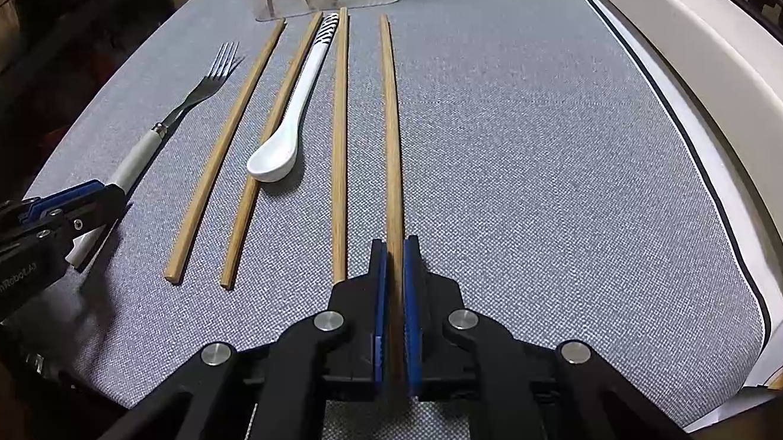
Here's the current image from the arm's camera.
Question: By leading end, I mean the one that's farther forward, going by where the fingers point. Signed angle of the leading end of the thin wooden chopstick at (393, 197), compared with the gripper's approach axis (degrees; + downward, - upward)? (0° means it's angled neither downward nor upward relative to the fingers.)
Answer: -32

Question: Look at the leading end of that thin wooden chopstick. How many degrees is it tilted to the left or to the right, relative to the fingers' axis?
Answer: To the left by 2°.

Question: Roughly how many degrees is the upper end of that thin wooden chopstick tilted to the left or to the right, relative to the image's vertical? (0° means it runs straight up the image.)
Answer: To the left by 2°.

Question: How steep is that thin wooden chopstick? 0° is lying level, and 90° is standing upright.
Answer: 1°.

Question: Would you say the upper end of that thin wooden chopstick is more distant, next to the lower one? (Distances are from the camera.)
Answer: Yes.

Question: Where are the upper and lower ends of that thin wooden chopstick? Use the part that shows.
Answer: (387, 14) and (400, 378)

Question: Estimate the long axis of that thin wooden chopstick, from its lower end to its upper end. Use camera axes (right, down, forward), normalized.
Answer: (-0.02, -0.82, 0.57)

